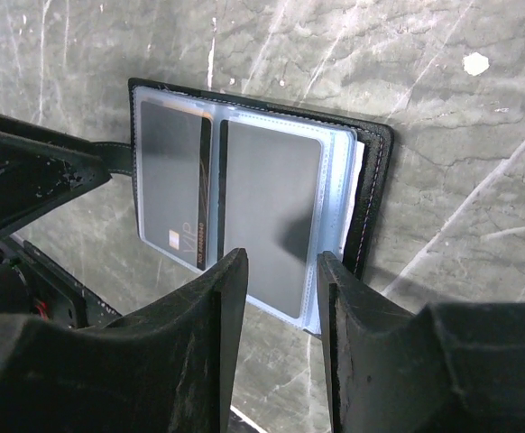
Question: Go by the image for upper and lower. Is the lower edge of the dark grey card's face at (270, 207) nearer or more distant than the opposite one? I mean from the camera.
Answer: More distant

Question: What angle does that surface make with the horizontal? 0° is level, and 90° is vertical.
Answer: 0°

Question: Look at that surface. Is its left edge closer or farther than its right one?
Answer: Farther

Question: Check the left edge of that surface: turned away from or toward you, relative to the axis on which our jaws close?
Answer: Away

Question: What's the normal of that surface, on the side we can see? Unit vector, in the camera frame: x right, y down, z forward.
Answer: x=-0.61, y=0.26, z=-0.75

